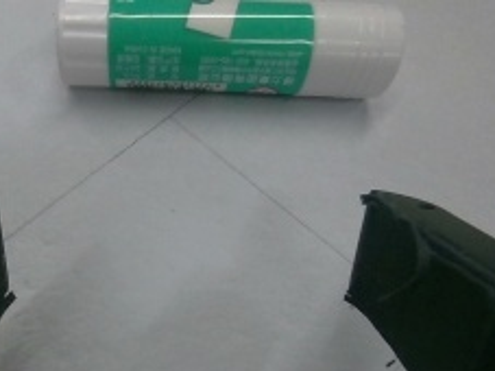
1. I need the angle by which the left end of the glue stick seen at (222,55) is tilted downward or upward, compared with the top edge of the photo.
up by 2 degrees
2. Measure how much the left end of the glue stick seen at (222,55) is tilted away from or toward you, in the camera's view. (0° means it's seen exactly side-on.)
toward by 7 degrees
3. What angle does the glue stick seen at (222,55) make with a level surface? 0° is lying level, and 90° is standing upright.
2 degrees
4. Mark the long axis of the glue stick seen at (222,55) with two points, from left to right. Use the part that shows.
(57,51) and (400,61)
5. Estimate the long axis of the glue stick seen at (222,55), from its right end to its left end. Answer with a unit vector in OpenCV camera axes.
[-0.98, -0.05, -0.18]
